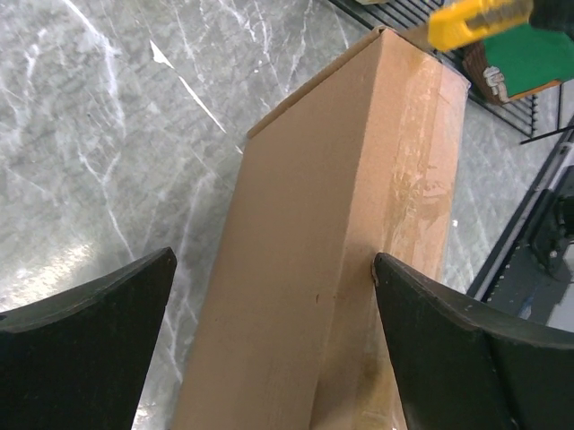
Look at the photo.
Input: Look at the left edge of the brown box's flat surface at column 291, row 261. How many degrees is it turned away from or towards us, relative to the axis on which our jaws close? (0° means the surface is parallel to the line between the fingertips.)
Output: away by 59°
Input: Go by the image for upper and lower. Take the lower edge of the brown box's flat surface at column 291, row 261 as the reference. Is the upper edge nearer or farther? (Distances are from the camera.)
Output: farther
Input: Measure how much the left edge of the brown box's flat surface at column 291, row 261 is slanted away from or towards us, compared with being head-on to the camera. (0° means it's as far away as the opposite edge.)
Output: away by 61°
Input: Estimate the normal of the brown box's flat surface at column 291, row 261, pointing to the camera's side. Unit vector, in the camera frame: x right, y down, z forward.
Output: x=-0.86, y=-0.30, z=-0.42
